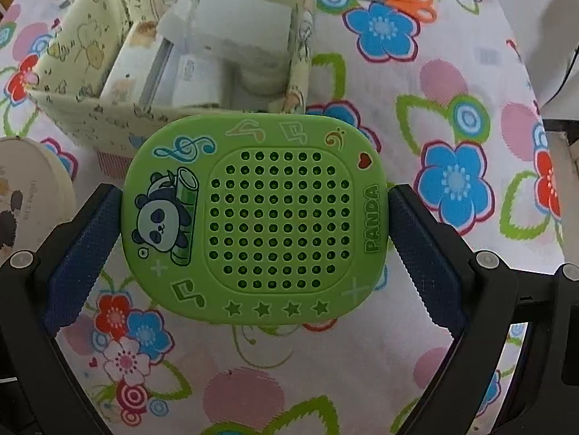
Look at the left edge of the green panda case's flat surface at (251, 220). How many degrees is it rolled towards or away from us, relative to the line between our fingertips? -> 0°
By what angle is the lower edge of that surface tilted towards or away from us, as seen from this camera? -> 1° away
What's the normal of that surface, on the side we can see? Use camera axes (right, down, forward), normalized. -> x=0.10, y=0.01, z=-1.00
